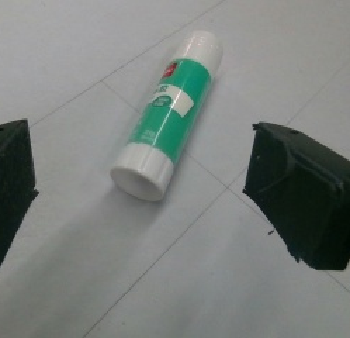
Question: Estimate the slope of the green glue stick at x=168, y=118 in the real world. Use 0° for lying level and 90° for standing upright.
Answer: 1°.

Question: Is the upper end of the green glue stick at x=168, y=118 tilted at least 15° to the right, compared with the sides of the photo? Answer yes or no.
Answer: Yes.

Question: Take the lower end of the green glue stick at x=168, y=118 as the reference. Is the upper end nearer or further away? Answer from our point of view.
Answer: Further away.

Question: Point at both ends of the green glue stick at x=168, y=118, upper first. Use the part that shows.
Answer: x=211, y=33 and x=130, y=193

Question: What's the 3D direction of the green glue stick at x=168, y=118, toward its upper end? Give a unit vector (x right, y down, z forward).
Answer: x=0.35, y=-0.79, z=0.50

